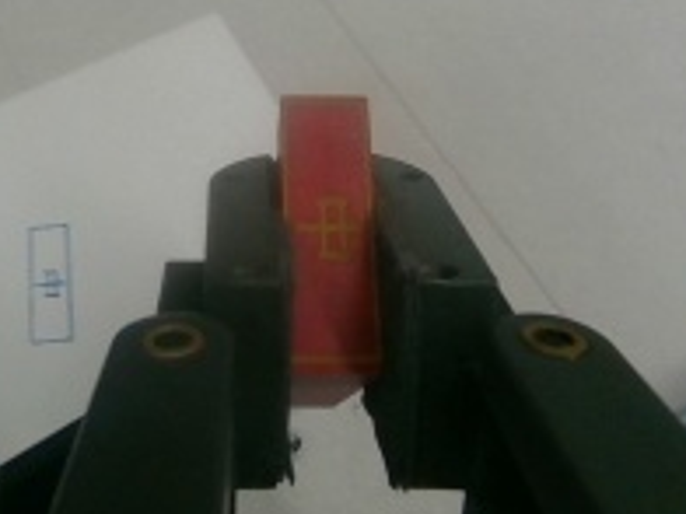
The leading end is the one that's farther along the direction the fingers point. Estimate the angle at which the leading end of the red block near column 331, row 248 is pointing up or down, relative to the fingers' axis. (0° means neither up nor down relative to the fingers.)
47 degrees up
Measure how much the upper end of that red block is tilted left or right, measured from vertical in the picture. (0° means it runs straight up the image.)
2 degrees left
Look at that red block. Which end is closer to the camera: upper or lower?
Lower
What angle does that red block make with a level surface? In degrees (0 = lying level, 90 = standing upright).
5 degrees
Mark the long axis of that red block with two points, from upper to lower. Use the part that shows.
column 325, row 97 and column 337, row 403
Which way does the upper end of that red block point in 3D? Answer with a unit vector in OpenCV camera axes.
(-0.04, -0.95, 0.32)
